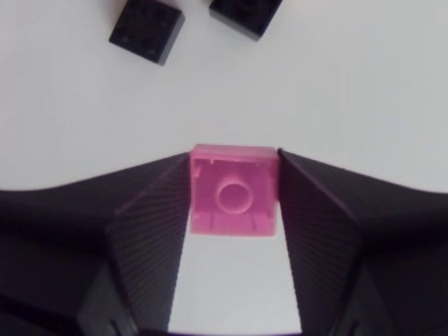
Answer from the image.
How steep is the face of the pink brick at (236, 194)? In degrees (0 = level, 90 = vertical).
7 deg.
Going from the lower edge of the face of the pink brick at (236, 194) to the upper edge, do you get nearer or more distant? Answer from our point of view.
Nearer.
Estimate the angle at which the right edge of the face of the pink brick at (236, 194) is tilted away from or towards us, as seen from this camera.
1 deg towards.
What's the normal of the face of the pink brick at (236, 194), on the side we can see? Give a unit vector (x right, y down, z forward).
(-0.05, 0.34, -0.94)
